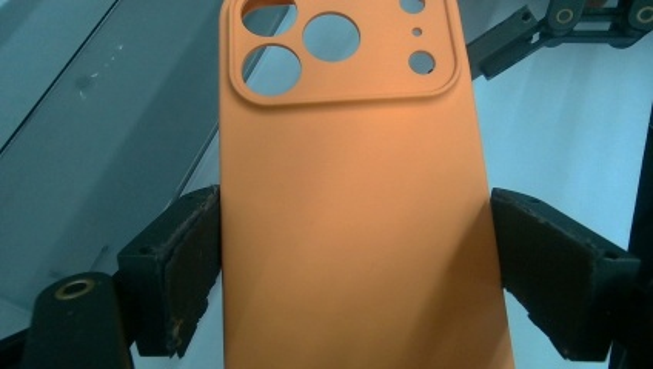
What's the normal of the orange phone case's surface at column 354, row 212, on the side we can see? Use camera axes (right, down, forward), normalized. x=0.01, y=-0.13, z=-0.99
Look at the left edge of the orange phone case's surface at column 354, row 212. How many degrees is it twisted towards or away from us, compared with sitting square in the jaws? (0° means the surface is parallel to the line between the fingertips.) towards by 1°
